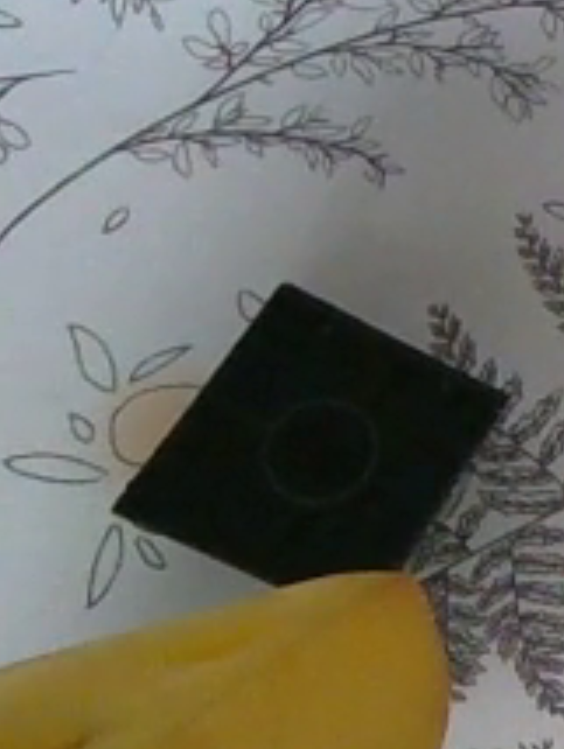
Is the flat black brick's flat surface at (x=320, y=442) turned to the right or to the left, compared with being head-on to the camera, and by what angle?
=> 7° to the left
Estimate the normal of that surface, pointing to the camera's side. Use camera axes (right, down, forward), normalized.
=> [-0.14, -0.17, -0.98]
